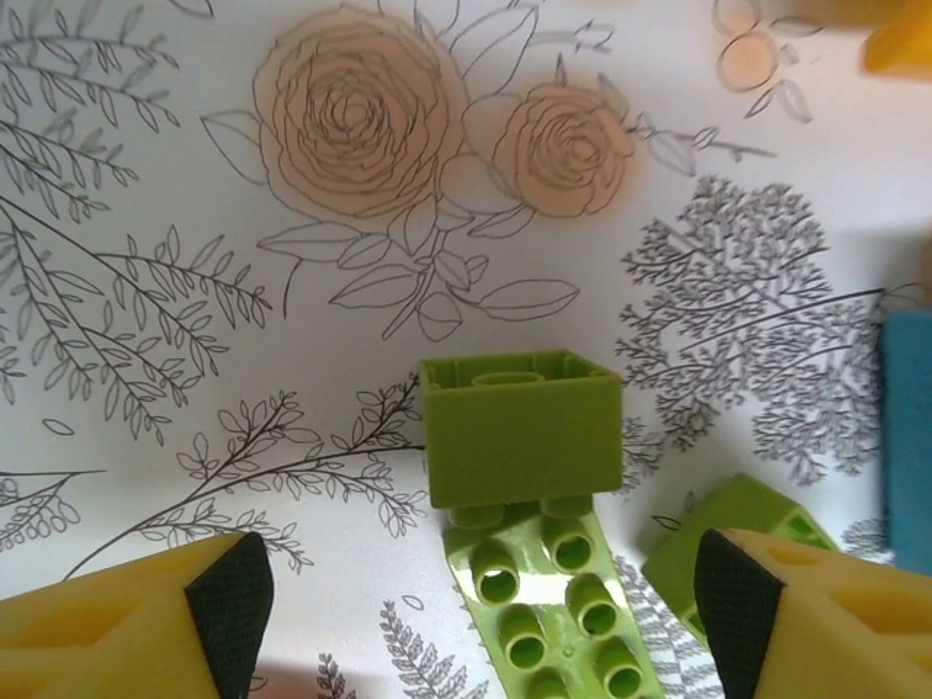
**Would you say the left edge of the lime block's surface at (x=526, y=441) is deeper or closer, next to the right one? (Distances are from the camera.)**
closer

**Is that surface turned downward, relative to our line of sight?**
yes

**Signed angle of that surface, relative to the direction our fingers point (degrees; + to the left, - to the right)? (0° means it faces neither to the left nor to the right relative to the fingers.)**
-9

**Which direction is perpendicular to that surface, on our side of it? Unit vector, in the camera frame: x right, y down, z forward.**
(0.14, 0.15, -0.98)

